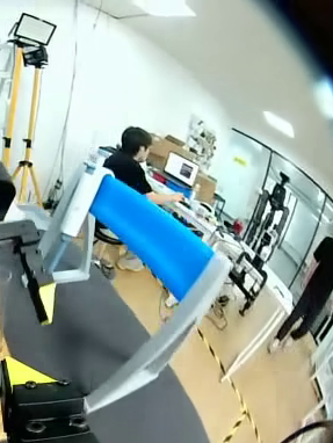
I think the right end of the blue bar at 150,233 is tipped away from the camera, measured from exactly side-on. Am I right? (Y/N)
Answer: N
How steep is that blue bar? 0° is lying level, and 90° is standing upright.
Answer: 1°
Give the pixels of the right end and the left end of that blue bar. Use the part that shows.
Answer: 197,282 and 96,189
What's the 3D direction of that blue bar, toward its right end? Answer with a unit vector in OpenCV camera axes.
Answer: x=0.70, y=0.51, z=-0.50
